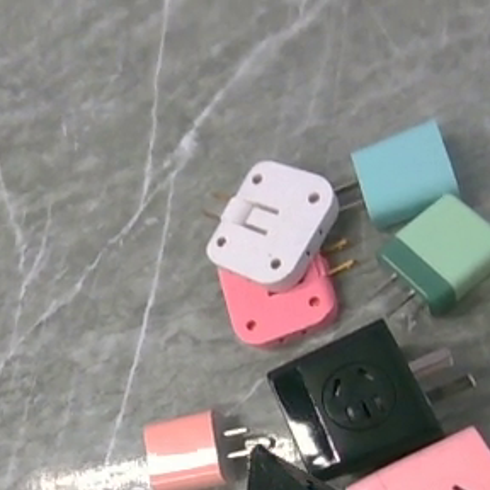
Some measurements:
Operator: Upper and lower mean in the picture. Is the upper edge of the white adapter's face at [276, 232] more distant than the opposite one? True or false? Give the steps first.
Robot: Normal (right, down, forward): x=-0.34, y=-0.38, z=-0.86
Result: true
